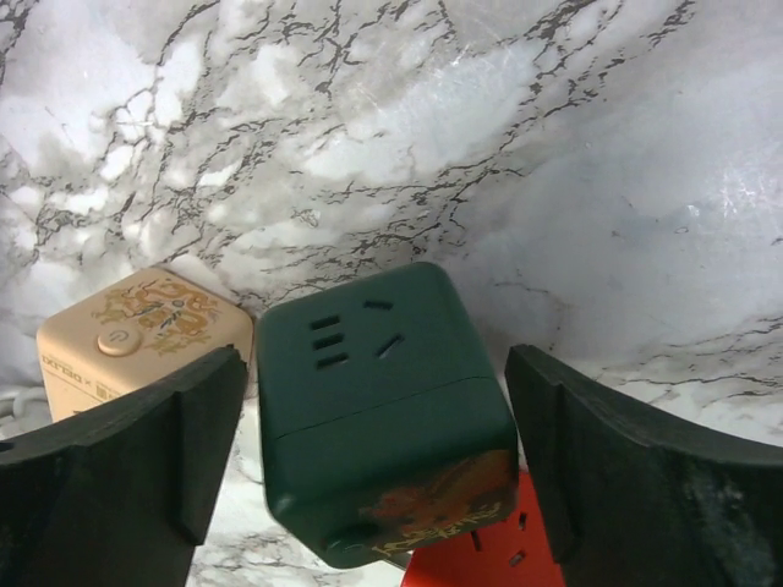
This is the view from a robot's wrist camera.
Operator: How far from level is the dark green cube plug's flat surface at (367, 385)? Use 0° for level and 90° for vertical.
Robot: 69°
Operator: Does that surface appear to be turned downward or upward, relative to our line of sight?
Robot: Up
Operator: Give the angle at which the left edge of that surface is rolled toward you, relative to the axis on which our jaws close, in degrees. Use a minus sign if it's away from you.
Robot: -10
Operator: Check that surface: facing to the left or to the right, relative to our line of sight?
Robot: Left
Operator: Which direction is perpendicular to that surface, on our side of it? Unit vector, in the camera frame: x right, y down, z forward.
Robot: [-0.18, -0.67, -0.72]
